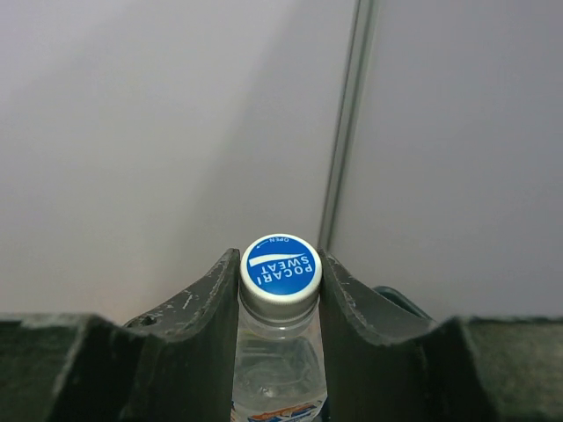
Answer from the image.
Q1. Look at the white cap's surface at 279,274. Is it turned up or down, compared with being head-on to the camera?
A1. Up.

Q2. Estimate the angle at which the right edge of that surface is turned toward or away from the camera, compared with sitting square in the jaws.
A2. 4 deg away.

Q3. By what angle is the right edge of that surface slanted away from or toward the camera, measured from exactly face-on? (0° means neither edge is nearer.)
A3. 3 deg away.

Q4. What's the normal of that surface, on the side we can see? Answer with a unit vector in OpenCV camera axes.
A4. x=0.05, y=-0.64, z=-0.77

